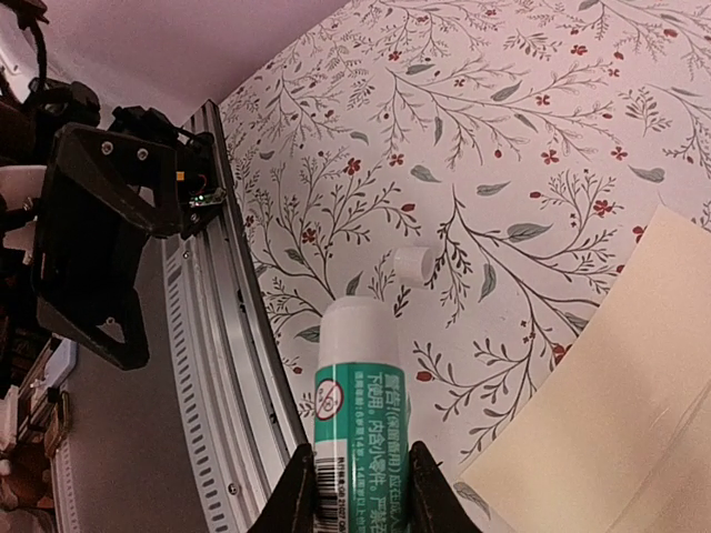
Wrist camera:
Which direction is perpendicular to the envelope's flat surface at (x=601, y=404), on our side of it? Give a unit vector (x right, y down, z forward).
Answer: x=-0.48, y=-0.38, z=-0.79
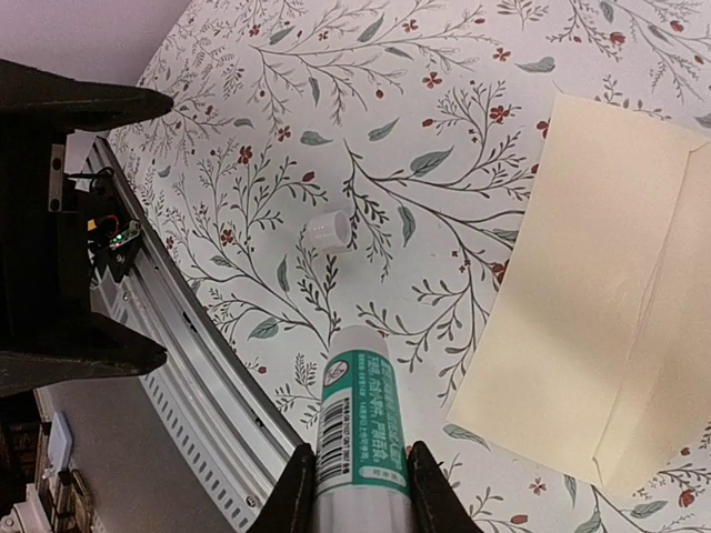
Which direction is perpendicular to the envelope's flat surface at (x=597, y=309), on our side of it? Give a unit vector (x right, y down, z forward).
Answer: x=-0.46, y=-0.13, z=-0.88
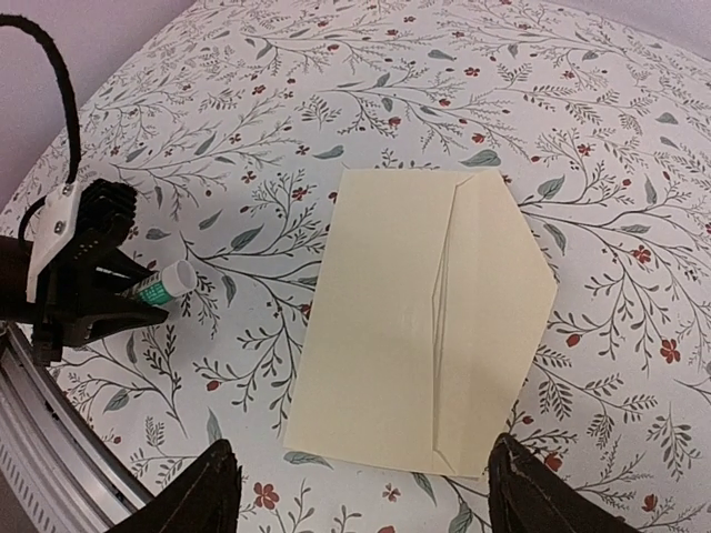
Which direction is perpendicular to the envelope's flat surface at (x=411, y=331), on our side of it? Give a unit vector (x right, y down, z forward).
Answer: x=-0.18, y=-0.43, z=-0.88
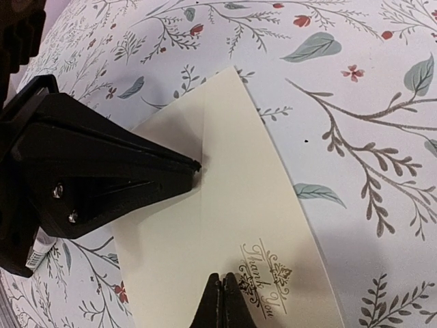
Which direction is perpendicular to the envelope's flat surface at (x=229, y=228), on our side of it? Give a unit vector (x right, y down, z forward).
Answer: x=-0.41, y=-0.27, z=-0.87
